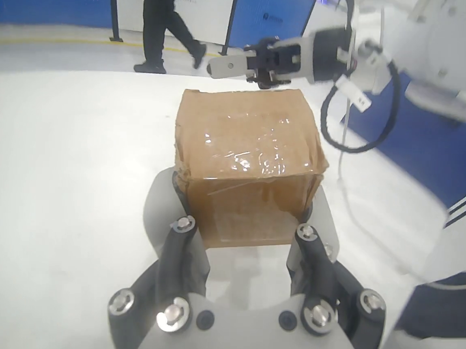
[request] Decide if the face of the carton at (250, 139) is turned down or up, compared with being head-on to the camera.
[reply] up
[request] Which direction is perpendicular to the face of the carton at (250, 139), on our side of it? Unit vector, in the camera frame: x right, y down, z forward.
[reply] x=-0.05, y=-0.47, z=-0.88
